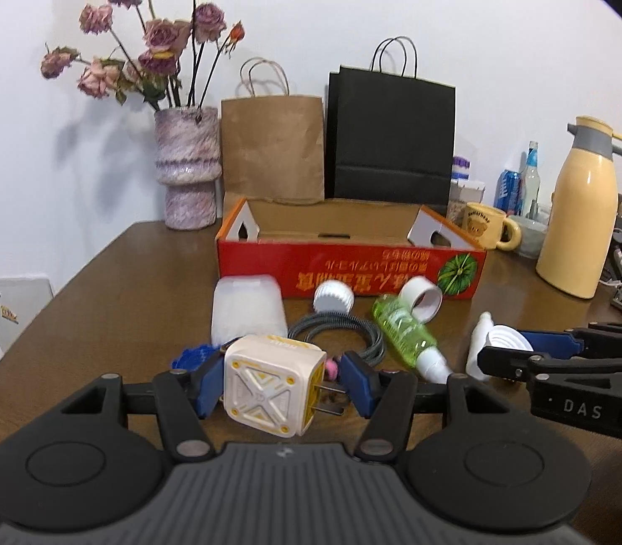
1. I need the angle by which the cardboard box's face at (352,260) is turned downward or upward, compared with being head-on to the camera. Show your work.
Normal (right, down, forward): (0.07, 0.47, -0.88)
Result: Downward by 26 degrees
